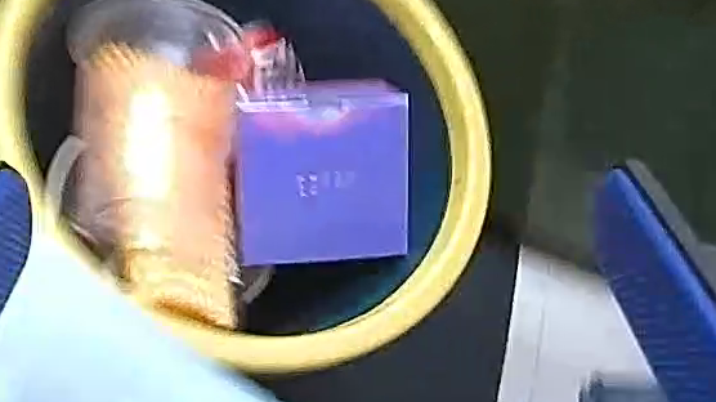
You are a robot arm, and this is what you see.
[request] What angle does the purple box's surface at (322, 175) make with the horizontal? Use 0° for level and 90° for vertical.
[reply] 31 degrees
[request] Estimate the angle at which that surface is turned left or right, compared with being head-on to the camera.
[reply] right by 9 degrees
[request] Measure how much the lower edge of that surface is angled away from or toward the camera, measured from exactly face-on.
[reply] away by 7 degrees
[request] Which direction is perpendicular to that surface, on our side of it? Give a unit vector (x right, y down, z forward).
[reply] (0.21, 0.15, -0.97)
